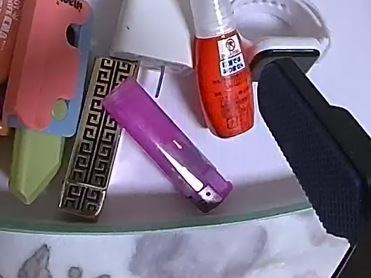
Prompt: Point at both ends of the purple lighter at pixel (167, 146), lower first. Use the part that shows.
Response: (220, 204) and (114, 87)

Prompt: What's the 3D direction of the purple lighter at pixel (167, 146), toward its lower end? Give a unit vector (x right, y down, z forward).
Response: [0.62, 0.71, 0.34]

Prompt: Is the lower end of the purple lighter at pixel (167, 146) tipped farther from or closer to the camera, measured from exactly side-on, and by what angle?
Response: Farther from the camera by 20°

